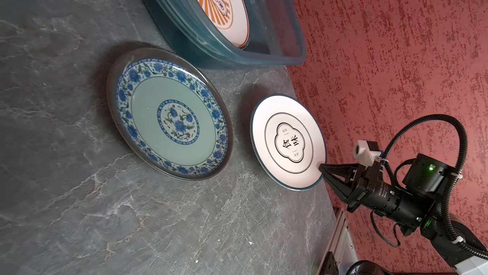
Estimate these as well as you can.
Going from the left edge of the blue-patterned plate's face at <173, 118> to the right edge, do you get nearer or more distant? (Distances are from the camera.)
more distant
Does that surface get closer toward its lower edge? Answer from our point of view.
yep
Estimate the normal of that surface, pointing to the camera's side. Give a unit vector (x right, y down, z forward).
(0.73, -0.31, -0.61)
